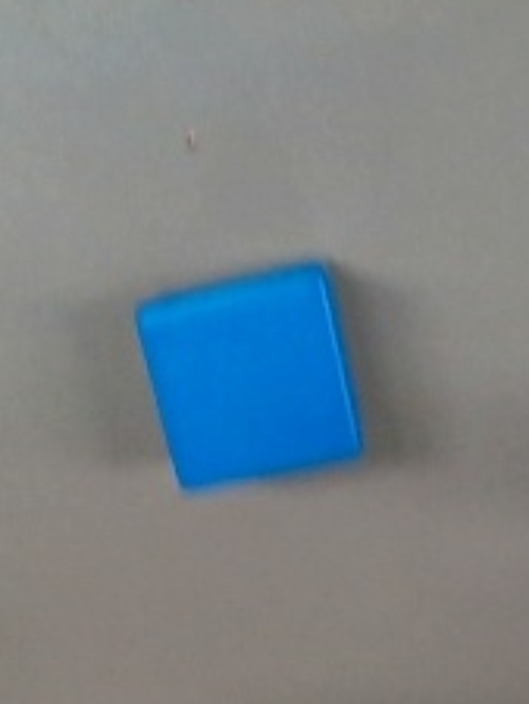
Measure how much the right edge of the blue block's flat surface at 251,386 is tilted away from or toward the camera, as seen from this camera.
Toward by 4 degrees.
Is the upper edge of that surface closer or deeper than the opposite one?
Closer.
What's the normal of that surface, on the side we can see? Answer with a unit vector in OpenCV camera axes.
[-0.06, 0.14, -0.99]
